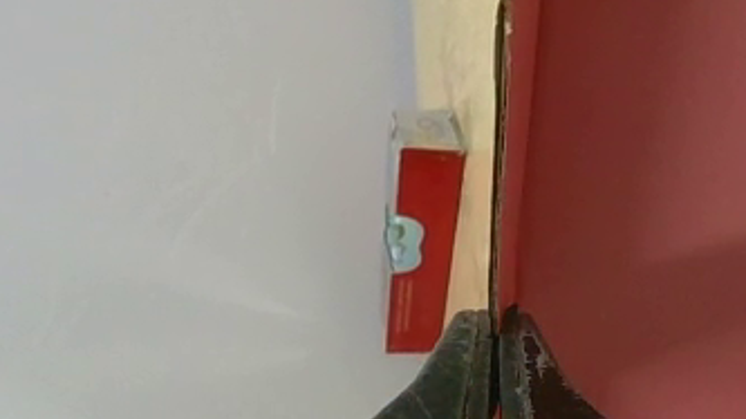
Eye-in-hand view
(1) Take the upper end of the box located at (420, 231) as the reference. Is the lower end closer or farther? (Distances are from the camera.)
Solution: Farther.
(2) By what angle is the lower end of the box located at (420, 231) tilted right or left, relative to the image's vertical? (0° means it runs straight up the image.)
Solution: 4° left.
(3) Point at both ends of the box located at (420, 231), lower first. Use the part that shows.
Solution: (411, 353) and (429, 109)
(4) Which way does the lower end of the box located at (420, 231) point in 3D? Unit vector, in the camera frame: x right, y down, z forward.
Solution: [-0.02, 0.80, 0.60]
